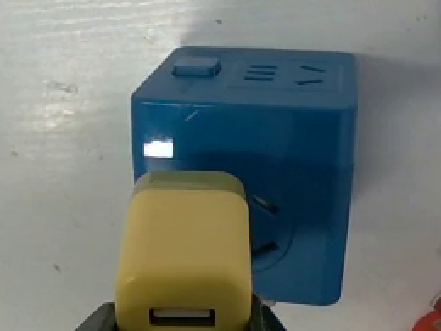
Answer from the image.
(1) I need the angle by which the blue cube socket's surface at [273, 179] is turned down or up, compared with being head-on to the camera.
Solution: 25 deg down
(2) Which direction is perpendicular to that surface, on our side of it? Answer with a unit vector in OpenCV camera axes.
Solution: (-0.16, 0.40, -0.90)
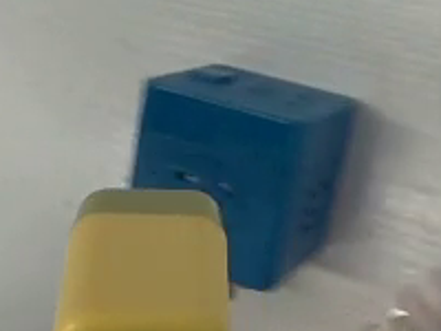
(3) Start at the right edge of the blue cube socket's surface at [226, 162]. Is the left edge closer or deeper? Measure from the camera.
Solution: Deeper
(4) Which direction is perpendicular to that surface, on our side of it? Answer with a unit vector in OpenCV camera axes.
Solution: (-0.39, 0.19, -0.90)
